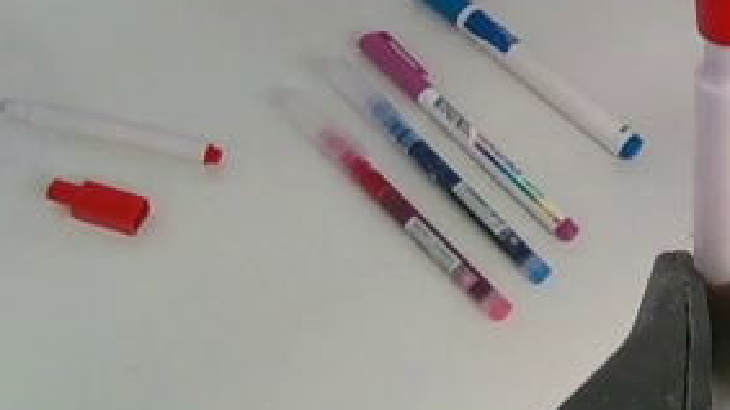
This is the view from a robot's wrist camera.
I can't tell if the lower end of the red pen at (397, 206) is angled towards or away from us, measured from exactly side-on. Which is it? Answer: towards
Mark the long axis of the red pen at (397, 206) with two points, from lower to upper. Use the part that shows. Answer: (506, 316) and (282, 91)
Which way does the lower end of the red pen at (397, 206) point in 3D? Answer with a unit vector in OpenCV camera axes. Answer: (0.62, 0.66, -0.43)
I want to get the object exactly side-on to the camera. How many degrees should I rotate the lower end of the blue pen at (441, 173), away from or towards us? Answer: turn it 24° away from us
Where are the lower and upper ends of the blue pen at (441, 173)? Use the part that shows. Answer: (546, 278) and (330, 61)
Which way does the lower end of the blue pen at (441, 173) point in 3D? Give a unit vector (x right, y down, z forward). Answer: (0.61, 0.67, -0.43)
